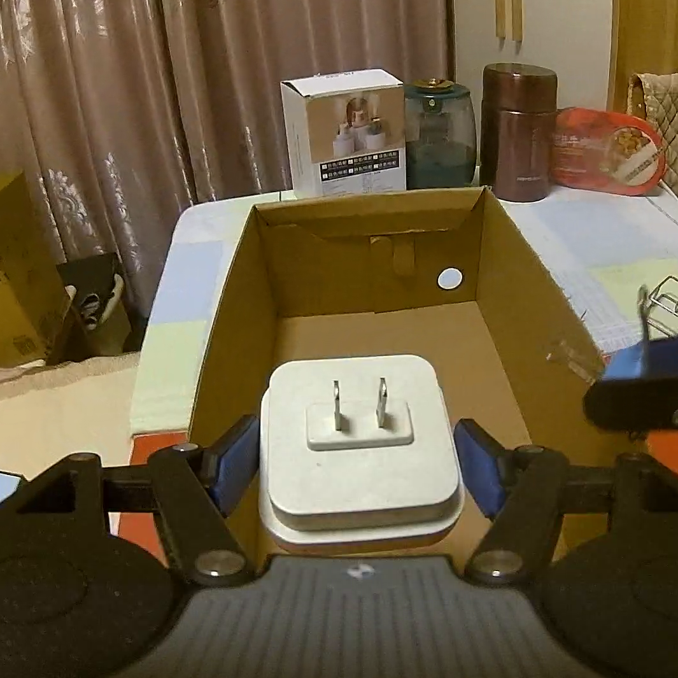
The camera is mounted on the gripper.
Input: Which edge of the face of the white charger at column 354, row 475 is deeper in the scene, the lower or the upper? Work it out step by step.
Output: Normal (right, down, forward): (-0.03, -0.75, -0.67)
Result: Upper.
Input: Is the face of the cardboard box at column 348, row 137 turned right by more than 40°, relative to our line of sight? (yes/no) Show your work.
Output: Normal (right, down, forward): (0.32, 0.60, -0.73)
Result: No.
